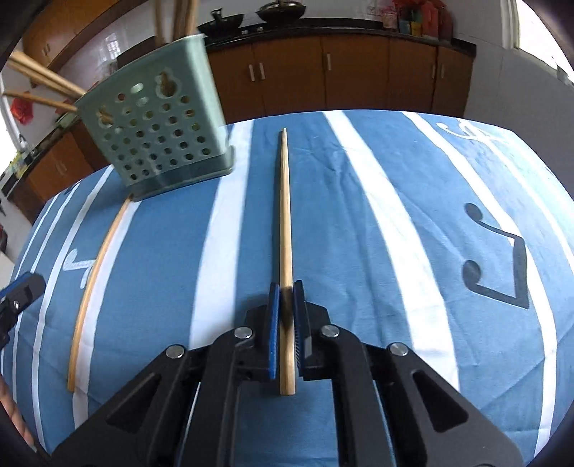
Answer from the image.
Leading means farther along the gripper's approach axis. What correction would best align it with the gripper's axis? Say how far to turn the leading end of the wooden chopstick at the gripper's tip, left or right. Turn it 1 degree right.
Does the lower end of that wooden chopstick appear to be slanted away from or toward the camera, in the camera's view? Toward.
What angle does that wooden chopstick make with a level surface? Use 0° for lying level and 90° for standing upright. 1 degree.
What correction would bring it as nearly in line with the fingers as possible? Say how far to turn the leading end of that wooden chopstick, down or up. Turn it 36 degrees down.
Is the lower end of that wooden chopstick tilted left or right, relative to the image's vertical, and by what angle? 1 degree right.
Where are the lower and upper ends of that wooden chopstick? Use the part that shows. <288, 395> and <284, 128>
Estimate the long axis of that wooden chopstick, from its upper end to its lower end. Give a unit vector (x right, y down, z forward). (0.01, 0.78, -0.63)
